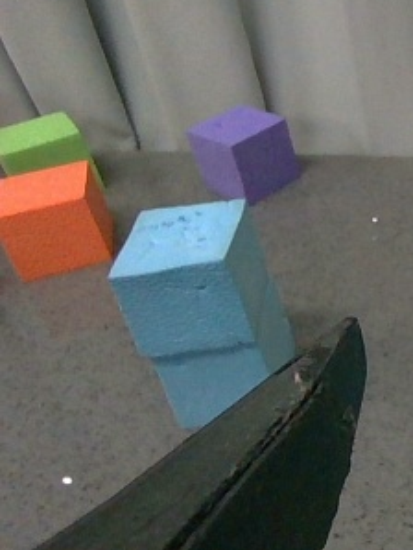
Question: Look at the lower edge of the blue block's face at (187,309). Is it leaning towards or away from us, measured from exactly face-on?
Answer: Away

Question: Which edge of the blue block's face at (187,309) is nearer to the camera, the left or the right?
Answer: Right

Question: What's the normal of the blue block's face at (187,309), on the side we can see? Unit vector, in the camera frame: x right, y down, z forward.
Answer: x=-0.15, y=0.64, z=-0.75

